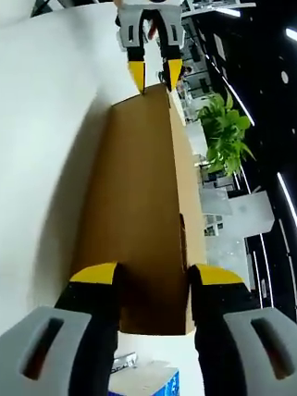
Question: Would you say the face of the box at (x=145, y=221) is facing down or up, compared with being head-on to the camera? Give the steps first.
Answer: Normal (right, down, forward): x=-0.41, y=-0.50, z=-0.76
Result: Up

